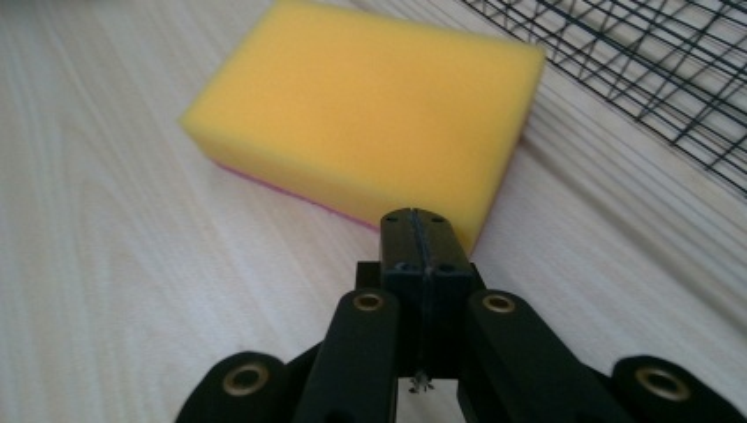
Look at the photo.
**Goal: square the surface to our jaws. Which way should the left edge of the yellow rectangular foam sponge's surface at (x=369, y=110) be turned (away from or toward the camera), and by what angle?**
Turn it toward the camera by 6 degrees.

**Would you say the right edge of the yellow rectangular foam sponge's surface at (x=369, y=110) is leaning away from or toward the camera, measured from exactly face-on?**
Toward.

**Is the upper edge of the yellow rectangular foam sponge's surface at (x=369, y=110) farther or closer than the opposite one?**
Farther.

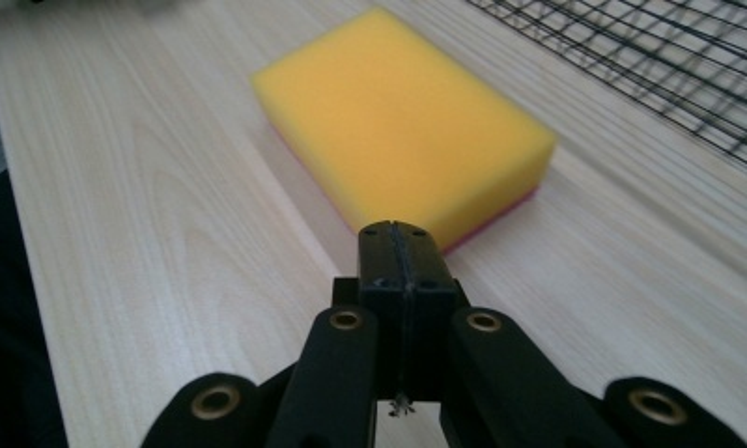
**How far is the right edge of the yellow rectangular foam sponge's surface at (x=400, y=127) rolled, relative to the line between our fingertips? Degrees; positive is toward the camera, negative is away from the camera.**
11

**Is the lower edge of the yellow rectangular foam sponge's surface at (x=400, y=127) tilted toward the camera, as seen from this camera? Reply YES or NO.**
YES

